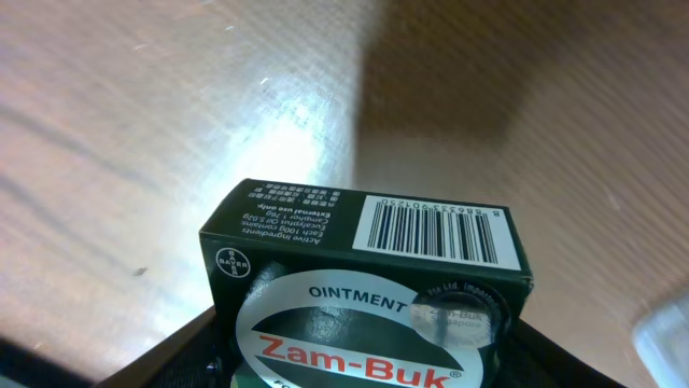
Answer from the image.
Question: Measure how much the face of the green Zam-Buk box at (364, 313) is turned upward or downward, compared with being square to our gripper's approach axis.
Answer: 3° down

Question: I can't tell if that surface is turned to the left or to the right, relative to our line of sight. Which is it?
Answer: Left

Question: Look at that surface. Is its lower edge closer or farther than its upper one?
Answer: Farther

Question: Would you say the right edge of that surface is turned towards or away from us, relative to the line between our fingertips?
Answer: Towards

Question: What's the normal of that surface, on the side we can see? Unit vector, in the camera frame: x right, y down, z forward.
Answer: (-0.20, 0.48, -0.85)

